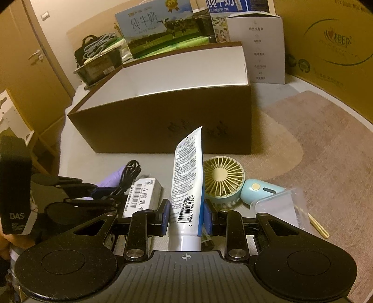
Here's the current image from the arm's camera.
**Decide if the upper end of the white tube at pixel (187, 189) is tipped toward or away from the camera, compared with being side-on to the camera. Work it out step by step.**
Ends: upper (190, 126); lower (184, 251)
Axis, lower to upper (right, down, forward): (0.04, -0.72, 0.69)
Result: Away

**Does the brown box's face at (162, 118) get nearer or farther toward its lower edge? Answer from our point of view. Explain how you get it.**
Normal (right, down, forward): (-0.22, 0.75, -0.62)
Result: Farther

